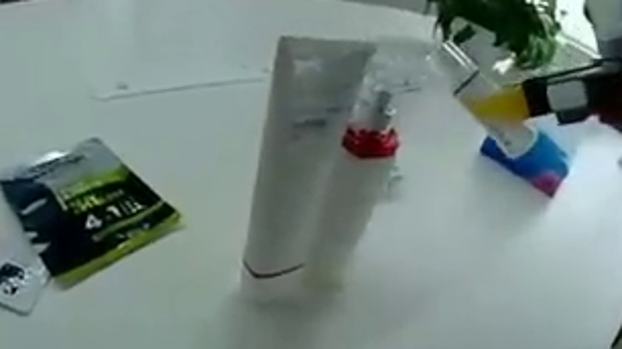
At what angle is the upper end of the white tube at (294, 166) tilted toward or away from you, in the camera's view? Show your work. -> Ends: upper (328, 32); lower (265, 301)
Axis, lower to upper (right, down, forward): [0.21, -0.84, -0.50]
Result: toward by 33 degrees
